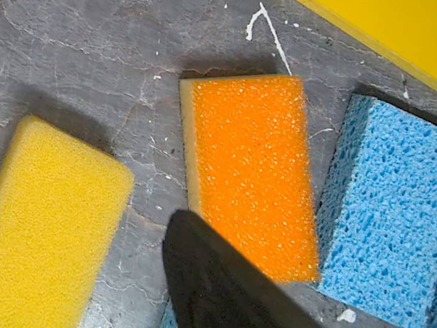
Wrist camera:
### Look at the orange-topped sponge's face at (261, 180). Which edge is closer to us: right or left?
left

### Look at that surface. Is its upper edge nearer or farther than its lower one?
nearer

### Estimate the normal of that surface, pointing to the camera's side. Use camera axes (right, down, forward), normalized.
x=0.52, y=0.23, z=-0.82

